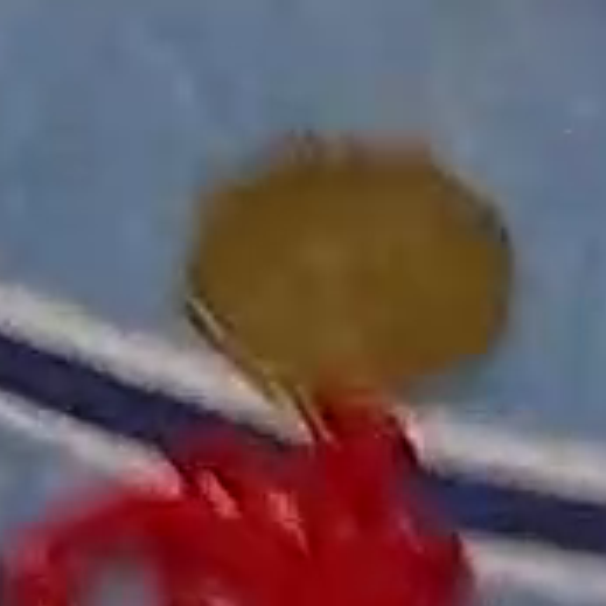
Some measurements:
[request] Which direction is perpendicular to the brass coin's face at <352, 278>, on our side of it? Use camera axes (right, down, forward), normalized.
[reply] x=0.10, y=-0.55, z=-0.83
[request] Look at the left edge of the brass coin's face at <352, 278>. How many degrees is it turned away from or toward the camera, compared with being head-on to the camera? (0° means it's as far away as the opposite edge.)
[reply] Toward the camera by 8°.
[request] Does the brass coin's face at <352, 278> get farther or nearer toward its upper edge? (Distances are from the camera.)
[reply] Farther.
